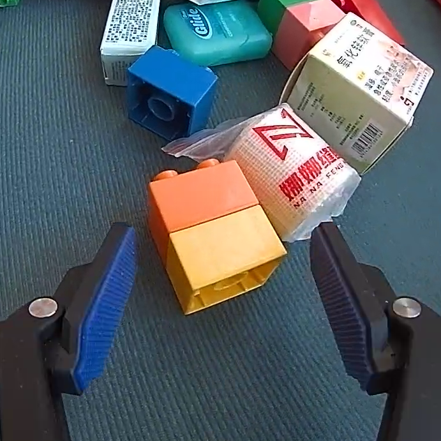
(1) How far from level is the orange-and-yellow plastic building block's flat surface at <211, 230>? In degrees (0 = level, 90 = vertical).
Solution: 1 degree
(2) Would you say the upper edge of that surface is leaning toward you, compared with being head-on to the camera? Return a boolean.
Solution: False
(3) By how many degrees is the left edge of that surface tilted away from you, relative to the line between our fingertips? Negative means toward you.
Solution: -7
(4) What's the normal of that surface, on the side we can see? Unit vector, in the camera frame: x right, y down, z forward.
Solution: x=0.14, y=-0.36, z=-0.92
